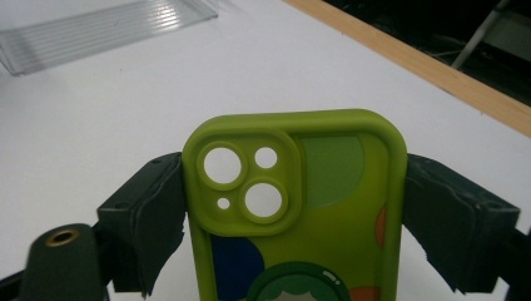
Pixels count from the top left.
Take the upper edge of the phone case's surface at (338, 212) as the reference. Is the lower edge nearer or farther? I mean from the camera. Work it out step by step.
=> Normal (right, down, forward): (-0.04, 0.19, -0.98)
Result: farther
